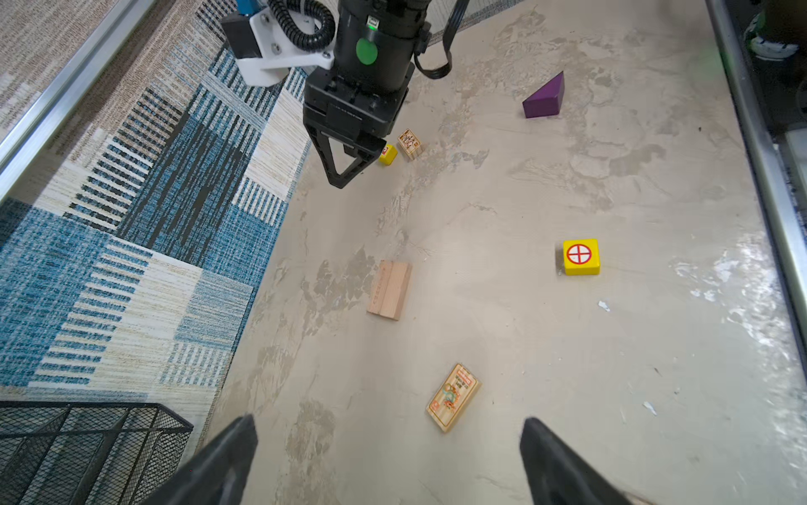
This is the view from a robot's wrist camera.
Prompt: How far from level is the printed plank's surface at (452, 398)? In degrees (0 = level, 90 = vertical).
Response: 0 degrees

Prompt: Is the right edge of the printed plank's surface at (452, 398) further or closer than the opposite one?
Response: closer

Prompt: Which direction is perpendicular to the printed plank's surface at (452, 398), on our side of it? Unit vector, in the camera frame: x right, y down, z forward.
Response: [-0.50, -0.39, -0.77]

